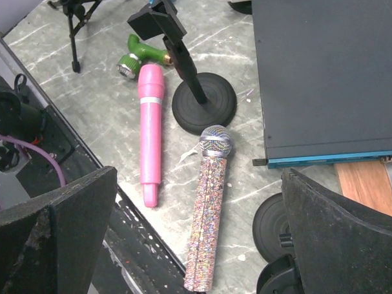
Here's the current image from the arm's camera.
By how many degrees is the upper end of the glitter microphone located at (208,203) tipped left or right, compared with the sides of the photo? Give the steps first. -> Ends: upper (219,125); lower (195,292)
Result: 8° right
